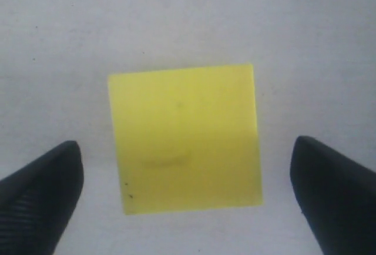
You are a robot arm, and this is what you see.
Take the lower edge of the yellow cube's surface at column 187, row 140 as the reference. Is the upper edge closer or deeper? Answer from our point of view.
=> Closer
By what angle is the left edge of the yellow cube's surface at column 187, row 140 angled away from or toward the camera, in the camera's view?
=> Away by 2 deg
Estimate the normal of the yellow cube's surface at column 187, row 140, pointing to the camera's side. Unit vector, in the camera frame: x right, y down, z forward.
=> [-0.03, 0.14, -0.99]
